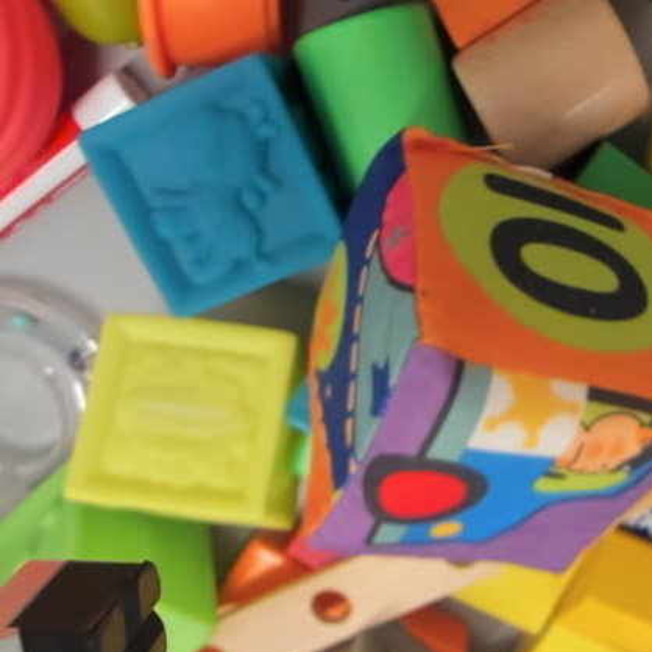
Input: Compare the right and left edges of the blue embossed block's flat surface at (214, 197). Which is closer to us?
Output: Right.
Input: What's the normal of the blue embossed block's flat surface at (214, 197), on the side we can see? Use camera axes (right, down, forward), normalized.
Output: x=-0.21, y=0.24, z=-0.95
